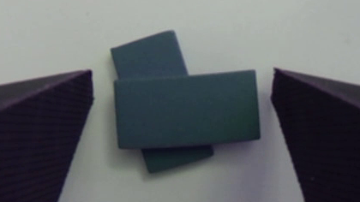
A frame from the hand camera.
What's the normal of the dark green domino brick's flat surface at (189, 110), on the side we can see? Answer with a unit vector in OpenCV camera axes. x=-0.04, y=0.10, z=-0.99
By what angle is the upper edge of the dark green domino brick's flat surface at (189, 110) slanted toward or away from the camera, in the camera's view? toward the camera by 7°
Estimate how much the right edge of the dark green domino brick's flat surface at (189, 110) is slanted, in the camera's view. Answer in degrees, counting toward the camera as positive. 1
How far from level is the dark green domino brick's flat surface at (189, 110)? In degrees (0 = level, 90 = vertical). 2°
